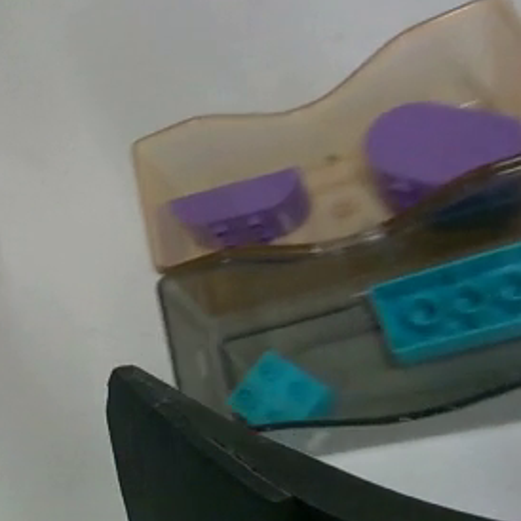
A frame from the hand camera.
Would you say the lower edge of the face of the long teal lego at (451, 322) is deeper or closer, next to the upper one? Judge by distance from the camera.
closer
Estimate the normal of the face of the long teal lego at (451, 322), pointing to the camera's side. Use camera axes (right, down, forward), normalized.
x=-0.27, y=-0.25, z=-0.93
